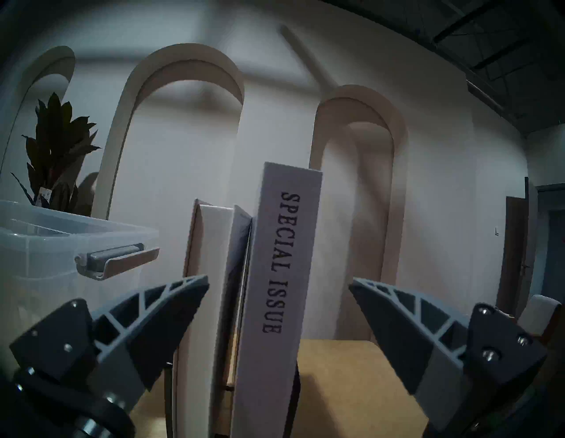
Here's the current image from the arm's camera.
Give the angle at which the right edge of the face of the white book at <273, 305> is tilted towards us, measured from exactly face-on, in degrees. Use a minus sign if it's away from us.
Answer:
-8
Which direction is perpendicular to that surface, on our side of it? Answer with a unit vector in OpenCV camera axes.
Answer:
(0.16, -0.01, -0.99)
